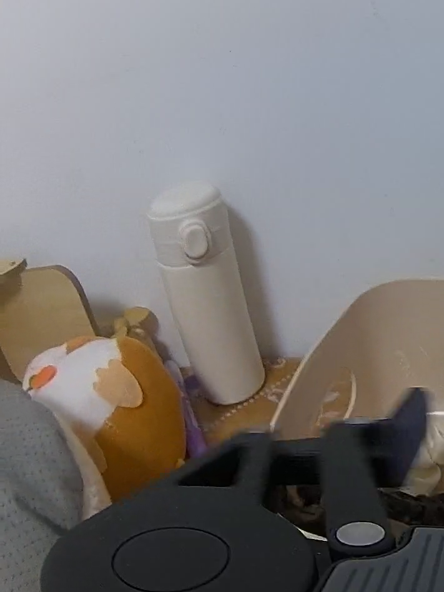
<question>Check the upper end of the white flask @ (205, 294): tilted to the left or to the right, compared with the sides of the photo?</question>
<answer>left</answer>
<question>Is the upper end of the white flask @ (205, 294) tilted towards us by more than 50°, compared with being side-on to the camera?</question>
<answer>no</answer>
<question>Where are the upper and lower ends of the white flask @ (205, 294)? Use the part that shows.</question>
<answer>(182, 184) and (240, 401)</answer>
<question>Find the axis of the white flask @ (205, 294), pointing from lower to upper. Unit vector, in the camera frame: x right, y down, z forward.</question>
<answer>[-0.23, -0.85, -0.47]</answer>
